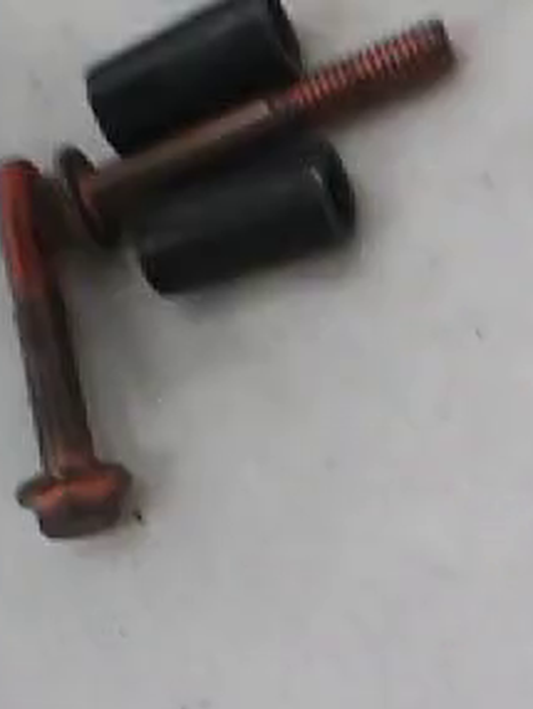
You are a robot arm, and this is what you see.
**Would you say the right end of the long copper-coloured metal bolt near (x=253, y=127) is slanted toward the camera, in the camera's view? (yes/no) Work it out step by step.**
Ends: right (x=451, y=41); left (x=68, y=207)
Axis, left to right (right, down, forward): [0.91, -0.31, -0.26]
Result: yes

